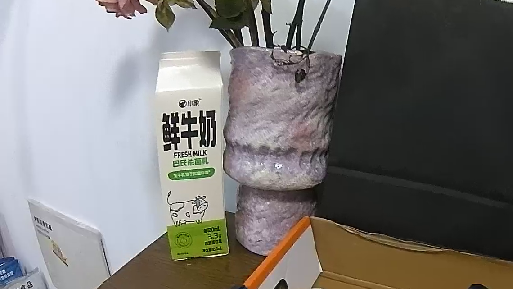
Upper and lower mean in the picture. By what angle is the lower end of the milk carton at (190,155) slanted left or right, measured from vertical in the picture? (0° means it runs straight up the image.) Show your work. Ends: lower (202,258); upper (189,51)
Result: Right by 4°
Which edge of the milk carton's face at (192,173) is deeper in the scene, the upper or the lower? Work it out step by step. Normal (right, down, forward): x=0.19, y=0.24, z=-0.95
Result: The lower edge
